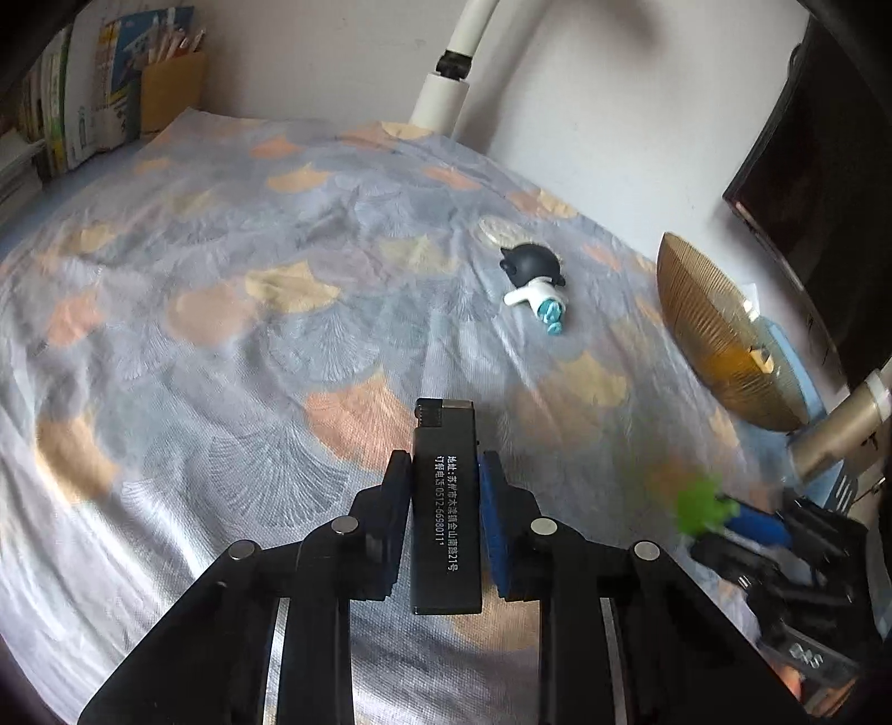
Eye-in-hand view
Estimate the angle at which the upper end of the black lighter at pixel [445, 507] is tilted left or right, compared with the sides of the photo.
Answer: 0 degrees.
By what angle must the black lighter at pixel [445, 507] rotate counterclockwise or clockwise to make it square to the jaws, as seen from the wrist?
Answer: 0 degrees.
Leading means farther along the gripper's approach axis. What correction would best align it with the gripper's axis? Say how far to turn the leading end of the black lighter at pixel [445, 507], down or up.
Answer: Turn it down by 46 degrees.
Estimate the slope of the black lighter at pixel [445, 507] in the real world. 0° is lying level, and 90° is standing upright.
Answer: 9 degrees.
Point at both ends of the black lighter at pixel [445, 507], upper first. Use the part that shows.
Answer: [445, 398] and [445, 614]
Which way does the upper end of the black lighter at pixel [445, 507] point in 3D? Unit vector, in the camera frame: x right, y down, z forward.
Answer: x=-0.01, y=-0.87, z=0.50
